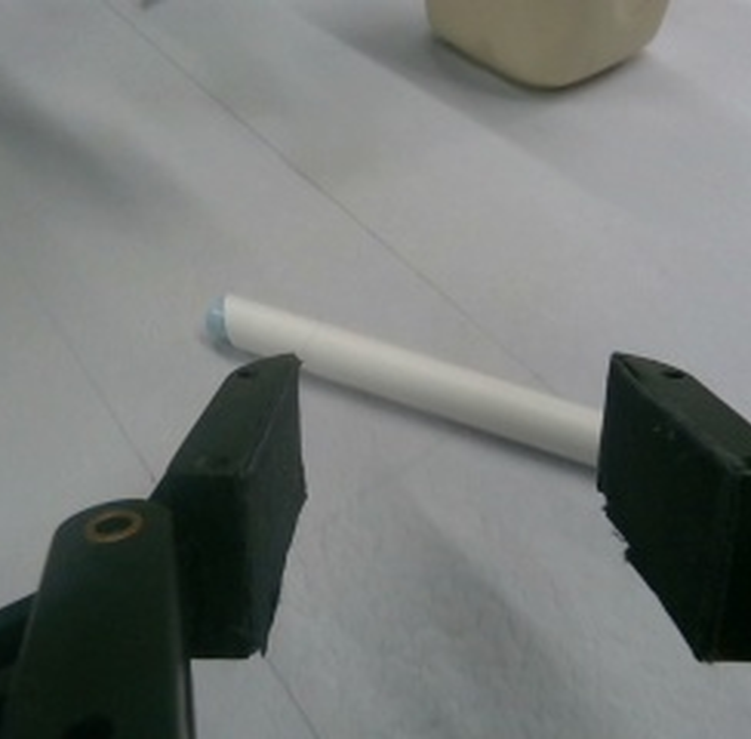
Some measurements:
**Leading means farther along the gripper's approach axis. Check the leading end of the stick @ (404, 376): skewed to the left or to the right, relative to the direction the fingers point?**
Left.

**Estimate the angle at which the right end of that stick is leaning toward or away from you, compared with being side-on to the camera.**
Toward by 10 deg.

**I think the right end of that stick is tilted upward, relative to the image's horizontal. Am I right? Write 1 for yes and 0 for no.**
0

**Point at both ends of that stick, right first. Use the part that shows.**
(603, 441) and (207, 312)

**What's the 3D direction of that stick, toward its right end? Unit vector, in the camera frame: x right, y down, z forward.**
[0.93, 0.30, -0.20]

